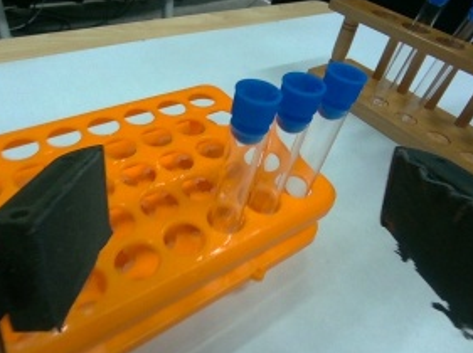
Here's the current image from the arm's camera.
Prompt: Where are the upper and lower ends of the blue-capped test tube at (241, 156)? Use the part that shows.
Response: (263, 80) and (220, 231)

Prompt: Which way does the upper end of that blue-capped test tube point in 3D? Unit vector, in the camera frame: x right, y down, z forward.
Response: x=0.18, y=-0.65, z=-0.74

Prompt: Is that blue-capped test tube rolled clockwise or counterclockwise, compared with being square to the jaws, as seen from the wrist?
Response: CW

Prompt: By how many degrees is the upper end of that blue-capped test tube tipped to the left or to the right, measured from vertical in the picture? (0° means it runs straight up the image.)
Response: 16 degrees right

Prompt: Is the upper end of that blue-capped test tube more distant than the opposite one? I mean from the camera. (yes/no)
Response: No

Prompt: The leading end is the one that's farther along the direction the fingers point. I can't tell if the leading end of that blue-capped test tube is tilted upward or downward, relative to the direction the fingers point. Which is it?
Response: Down

